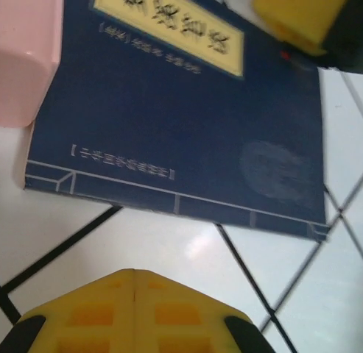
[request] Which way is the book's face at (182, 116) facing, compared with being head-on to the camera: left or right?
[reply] right
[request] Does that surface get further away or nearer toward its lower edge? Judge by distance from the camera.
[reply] nearer
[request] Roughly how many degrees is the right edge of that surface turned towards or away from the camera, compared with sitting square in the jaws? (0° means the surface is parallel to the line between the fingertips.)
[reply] away by 28 deg
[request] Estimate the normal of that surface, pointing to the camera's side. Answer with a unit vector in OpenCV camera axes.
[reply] x=0.60, y=-0.17, z=-0.78
